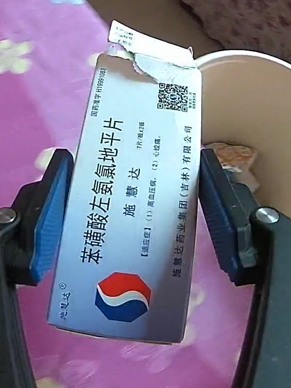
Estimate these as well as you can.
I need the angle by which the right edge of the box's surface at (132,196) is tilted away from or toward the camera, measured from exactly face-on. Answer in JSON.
{"direction": "away", "degrees": 1}
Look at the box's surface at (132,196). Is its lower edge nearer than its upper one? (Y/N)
Y
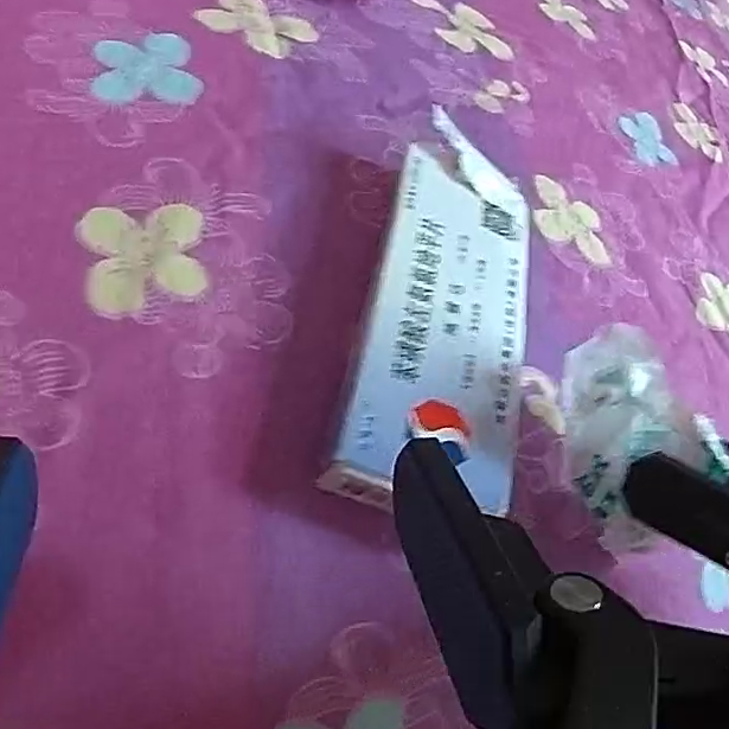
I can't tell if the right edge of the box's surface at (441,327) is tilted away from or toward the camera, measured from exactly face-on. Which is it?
Away.
